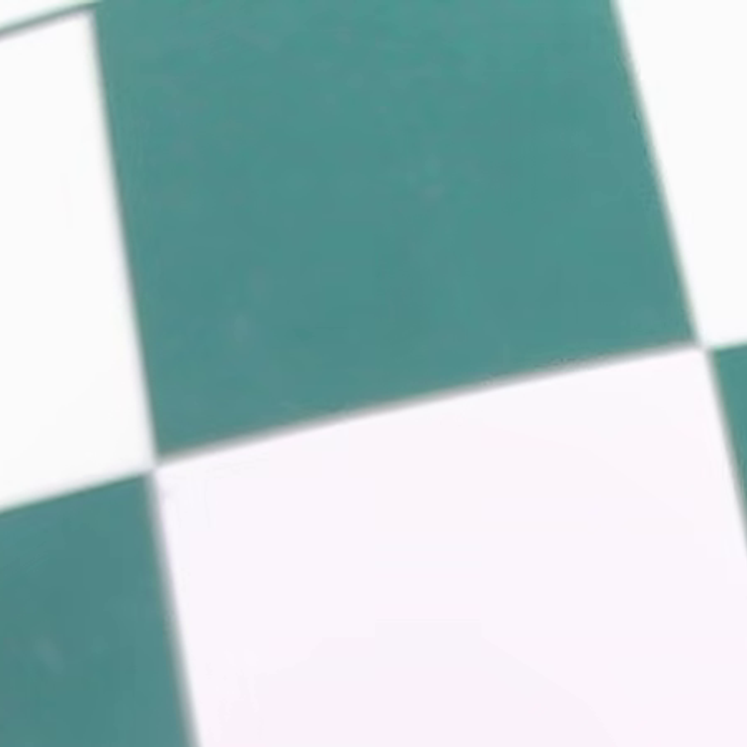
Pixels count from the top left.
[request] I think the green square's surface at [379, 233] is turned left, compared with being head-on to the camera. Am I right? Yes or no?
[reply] yes
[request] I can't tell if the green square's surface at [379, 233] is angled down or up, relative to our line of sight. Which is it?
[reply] up
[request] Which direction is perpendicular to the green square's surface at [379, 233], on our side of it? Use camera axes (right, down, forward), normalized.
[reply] [-0.21, -0.22, -0.95]
